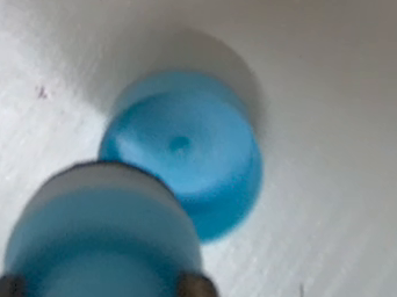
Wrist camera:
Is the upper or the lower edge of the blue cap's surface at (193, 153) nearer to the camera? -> Upper.
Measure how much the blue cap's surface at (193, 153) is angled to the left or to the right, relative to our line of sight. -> Right by 2°.
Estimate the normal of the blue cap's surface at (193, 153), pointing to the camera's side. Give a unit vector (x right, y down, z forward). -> [0.04, 0.43, -0.90]
